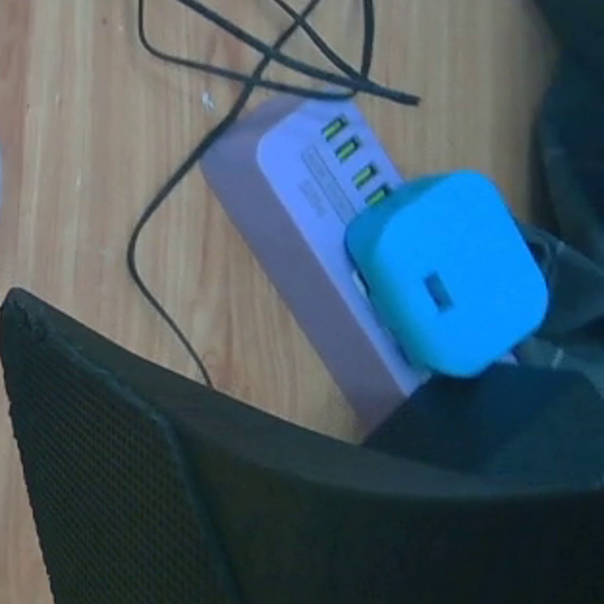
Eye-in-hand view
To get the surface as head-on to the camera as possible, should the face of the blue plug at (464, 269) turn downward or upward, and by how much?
Turn it 1° up
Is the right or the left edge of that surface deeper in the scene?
Right
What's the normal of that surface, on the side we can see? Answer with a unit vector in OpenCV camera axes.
(0.64, 0.05, -0.77)
